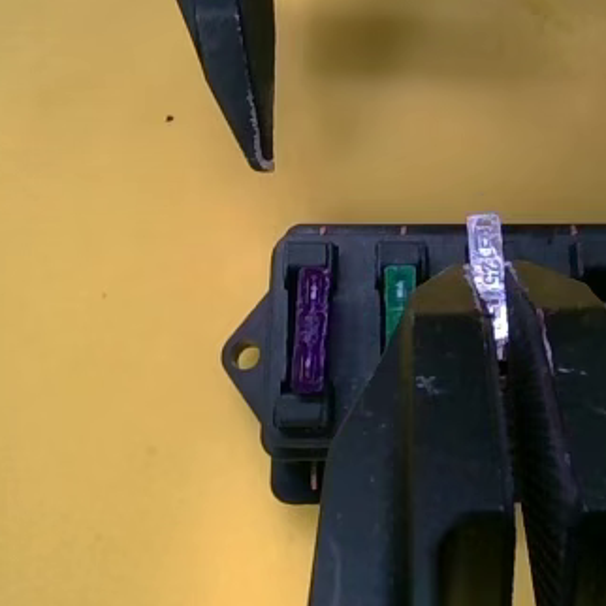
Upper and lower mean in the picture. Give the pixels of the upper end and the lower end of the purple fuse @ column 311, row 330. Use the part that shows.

column 316, row 267 and column 306, row 394

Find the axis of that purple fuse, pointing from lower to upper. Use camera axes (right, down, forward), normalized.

(0.07, -0.95, 0.29)

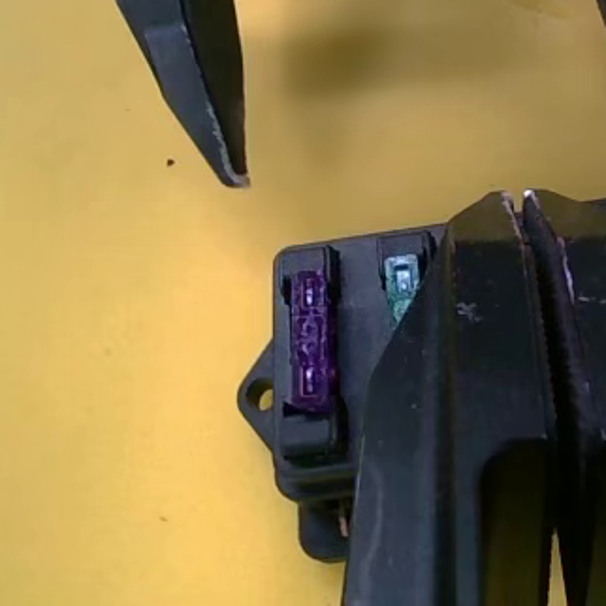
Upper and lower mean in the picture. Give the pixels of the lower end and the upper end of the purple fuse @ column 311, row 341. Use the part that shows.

column 315, row 414 and column 308, row 271

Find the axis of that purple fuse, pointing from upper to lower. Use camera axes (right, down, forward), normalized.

(0.05, 0.92, -0.39)

